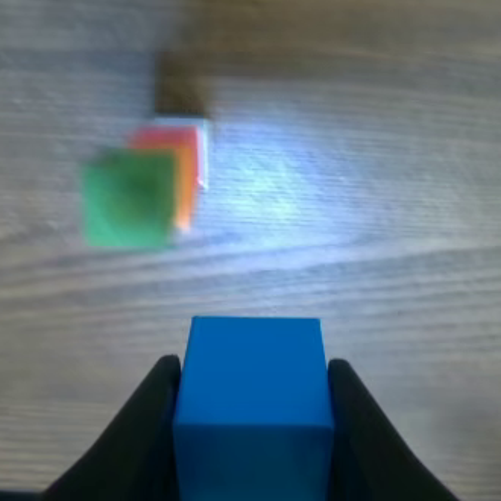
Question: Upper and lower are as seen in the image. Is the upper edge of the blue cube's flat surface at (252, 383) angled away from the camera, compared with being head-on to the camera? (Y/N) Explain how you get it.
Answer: Normal (right, down, forward): (0.04, -0.84, -0.53)
Result: Y

